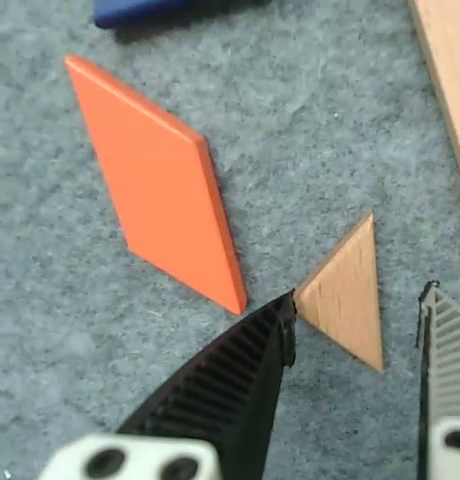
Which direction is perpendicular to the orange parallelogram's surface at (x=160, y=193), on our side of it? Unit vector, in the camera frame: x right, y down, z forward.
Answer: x=-0.22, y=0.36, z=-0.91
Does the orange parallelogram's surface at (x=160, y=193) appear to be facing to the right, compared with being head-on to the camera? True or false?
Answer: false
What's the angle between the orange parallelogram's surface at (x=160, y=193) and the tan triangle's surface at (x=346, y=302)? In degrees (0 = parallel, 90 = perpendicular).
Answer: 14 degrees
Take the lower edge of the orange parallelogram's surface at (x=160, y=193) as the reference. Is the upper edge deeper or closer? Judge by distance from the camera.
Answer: closer
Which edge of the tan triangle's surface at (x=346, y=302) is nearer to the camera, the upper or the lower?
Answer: the upper edge
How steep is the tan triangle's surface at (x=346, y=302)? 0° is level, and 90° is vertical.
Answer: 13 degrees
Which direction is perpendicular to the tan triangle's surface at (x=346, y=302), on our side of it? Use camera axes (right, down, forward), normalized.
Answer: x=0.00, y=0.29, z=-0.96
